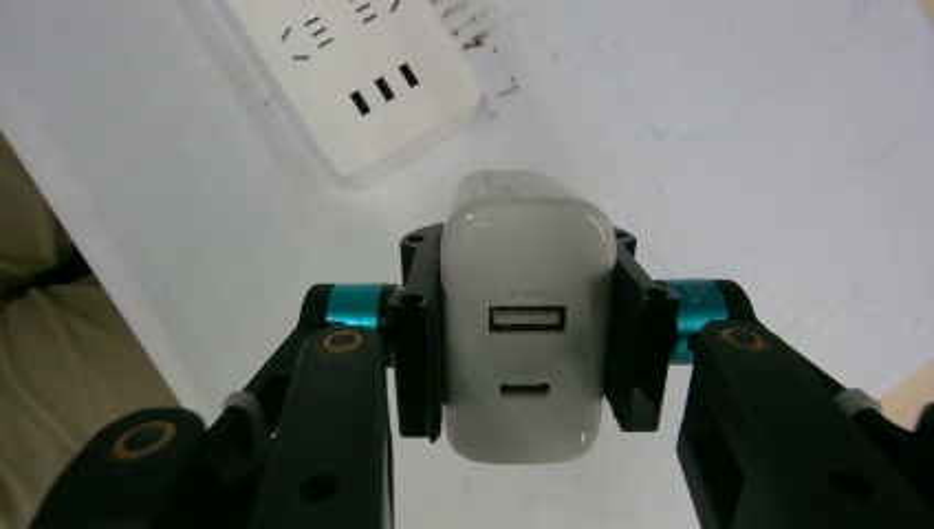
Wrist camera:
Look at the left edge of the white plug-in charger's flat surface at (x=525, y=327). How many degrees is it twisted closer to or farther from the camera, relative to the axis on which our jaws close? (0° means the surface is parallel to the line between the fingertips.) 0 degrees.
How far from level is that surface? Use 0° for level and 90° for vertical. 16 degrees.
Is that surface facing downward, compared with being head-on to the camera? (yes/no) Yes.
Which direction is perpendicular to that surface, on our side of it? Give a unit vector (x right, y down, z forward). [0.00, 0.21, -0.98]
